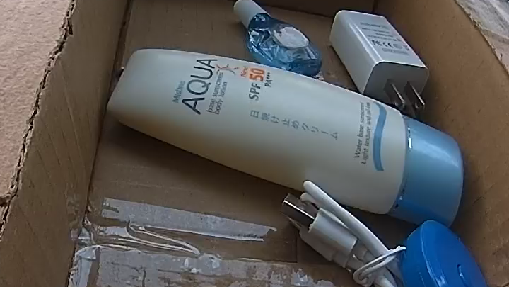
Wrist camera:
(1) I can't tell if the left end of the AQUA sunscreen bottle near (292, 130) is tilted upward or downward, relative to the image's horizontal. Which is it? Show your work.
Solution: Ends: left (113, 79); right (462, 194)
Result: upward
